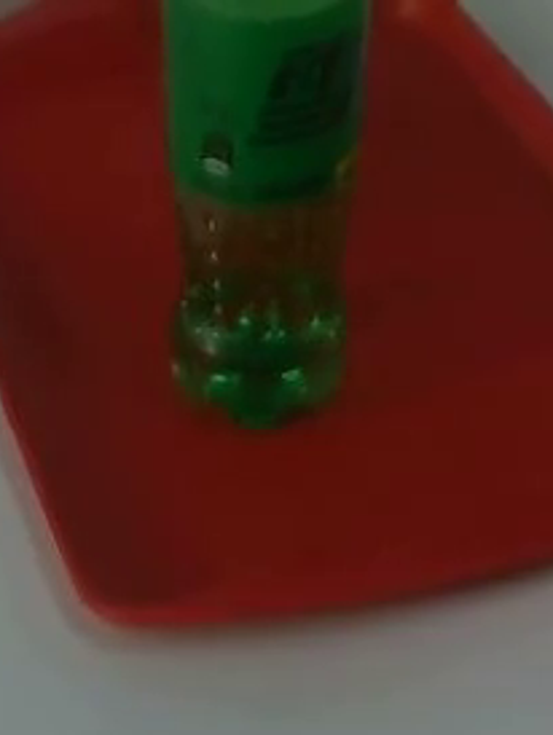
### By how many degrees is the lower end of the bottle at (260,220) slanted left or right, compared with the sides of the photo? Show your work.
Ends: lower (249,425); upper (272,0)
Result: Left by 3 degrees.

